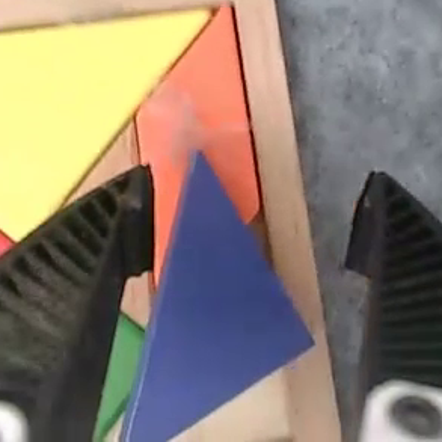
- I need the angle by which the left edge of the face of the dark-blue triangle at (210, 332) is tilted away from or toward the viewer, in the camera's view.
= Toward by 2 degrees
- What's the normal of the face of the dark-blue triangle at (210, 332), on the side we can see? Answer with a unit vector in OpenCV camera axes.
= (0.05, 0.05, -1.00)
